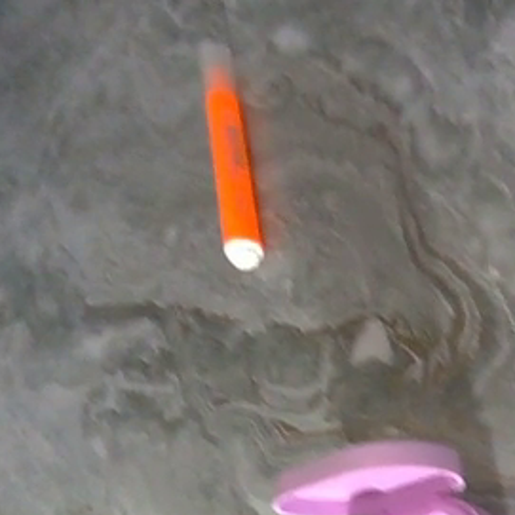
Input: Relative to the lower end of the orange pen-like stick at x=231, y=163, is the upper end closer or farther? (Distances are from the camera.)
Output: farther
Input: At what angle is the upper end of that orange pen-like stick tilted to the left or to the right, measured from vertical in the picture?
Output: left by 8°
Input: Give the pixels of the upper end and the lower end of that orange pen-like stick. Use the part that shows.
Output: x=215, y=44 and x=247, y=270
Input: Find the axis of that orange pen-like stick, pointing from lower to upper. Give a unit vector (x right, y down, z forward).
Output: [-0.08, -0.75, 0.66]
